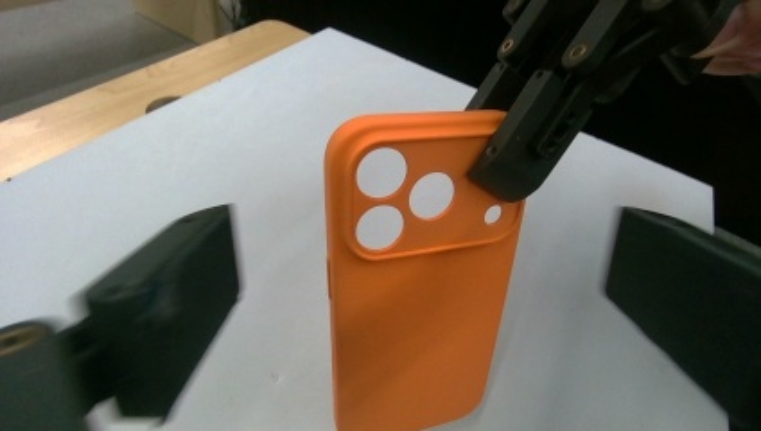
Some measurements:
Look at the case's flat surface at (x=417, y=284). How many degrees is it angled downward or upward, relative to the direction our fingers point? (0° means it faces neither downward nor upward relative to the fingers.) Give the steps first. Normal (right, down, forward): [0.29, 0.44, -0.85]
Fingers: [0.00, -0.30, 0.95]
Result: 10° downward.
